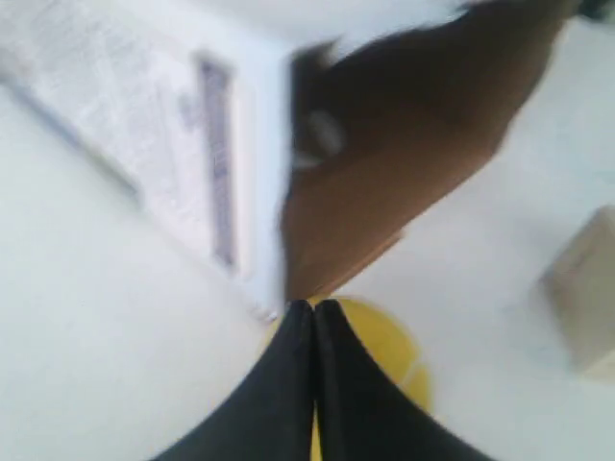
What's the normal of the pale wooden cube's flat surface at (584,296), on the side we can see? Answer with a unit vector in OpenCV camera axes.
(-0.98, -0.18, -0.07)
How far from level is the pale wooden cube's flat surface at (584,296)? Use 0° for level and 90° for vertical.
89°
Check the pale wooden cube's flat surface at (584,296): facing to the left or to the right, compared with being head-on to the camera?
To the left
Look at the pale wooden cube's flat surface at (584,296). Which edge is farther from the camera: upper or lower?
The upper edge
